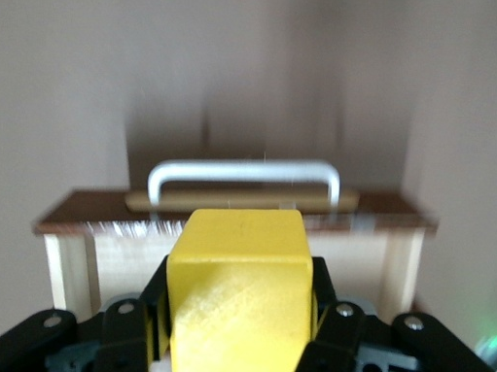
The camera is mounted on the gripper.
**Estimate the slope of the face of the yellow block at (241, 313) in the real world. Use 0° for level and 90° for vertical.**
11 degrees

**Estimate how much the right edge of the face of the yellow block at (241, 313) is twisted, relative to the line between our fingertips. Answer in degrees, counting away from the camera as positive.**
-1

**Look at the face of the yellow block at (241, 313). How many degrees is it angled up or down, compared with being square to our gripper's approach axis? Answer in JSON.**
{"direction": "down", "degrees": 1}

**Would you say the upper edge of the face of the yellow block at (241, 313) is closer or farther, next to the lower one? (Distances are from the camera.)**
closer

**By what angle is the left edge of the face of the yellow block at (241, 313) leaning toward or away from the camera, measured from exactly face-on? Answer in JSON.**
{"direction": "away", "degrees": 5}

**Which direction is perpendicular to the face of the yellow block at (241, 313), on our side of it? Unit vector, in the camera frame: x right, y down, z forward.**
(-0.07, 0.25, -0.96)

